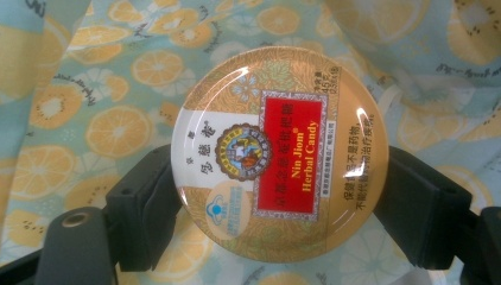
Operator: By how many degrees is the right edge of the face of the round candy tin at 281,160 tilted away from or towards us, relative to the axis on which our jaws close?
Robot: 4 deg away.
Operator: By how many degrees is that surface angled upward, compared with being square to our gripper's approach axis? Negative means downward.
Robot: 10
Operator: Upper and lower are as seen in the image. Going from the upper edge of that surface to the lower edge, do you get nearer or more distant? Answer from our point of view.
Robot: More distant.
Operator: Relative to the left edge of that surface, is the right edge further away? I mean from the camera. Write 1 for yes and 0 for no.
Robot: 1
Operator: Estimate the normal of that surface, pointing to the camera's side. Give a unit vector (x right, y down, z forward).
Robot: [0.08, 0.13, -0.99]
